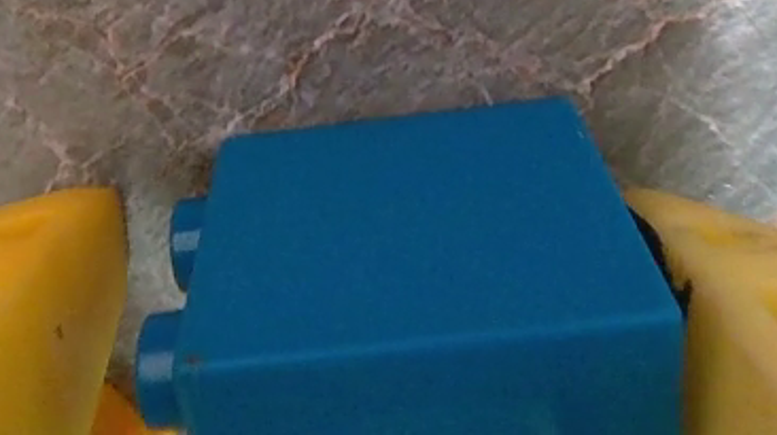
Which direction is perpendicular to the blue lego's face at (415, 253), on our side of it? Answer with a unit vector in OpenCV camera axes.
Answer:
(-0.04, -0.77, -0.63)
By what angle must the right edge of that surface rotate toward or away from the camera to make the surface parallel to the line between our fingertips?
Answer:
turn it 3° away from the camera
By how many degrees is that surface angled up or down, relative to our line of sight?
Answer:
48° up
